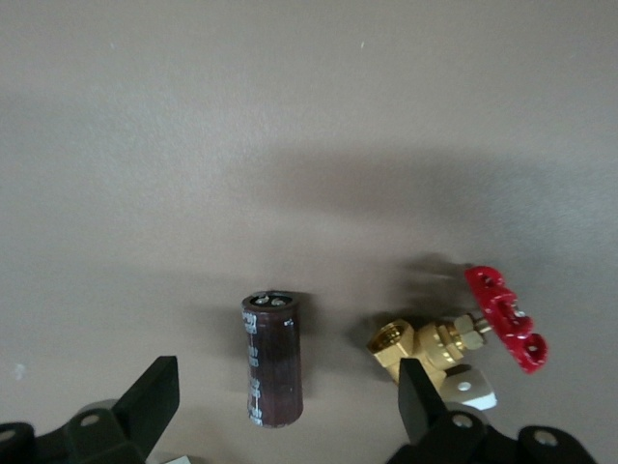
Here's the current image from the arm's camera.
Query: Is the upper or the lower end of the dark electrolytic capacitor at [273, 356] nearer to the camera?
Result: the upper end
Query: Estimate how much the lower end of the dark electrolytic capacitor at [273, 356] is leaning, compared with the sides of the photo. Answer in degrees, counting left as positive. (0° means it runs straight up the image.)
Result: -3
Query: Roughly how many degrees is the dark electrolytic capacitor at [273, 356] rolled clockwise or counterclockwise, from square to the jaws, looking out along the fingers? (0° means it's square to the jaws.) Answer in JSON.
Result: {"direction": "counterclockwise", "degrees": 1}
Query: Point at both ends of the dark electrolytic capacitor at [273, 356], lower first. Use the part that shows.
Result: [277, 427] and [270, 291]
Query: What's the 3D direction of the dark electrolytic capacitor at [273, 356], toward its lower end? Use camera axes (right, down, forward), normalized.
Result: (0.03, 0.99, 0.13)
